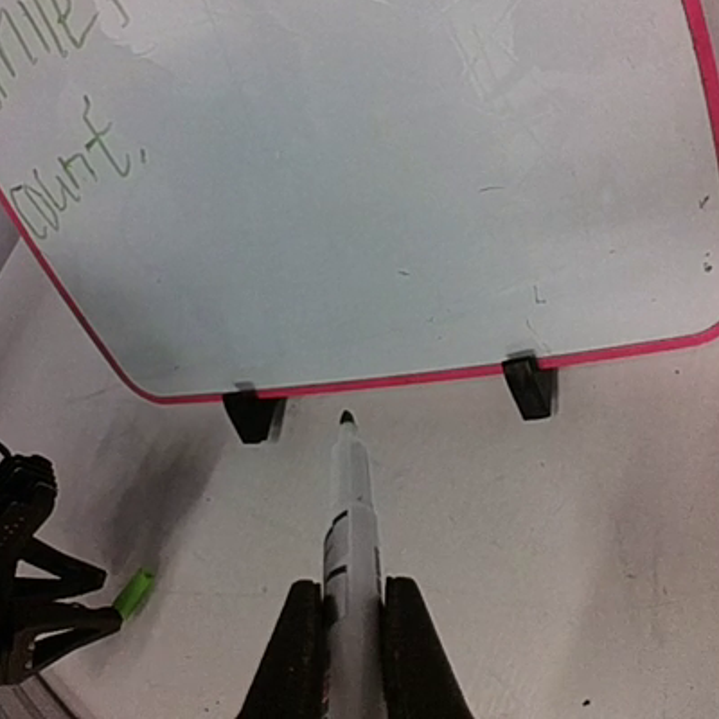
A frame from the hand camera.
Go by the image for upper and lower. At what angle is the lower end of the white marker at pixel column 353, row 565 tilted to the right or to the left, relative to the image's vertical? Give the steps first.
Ends: lower column 353, row 718; upper column 352, row 412
Result: 0°

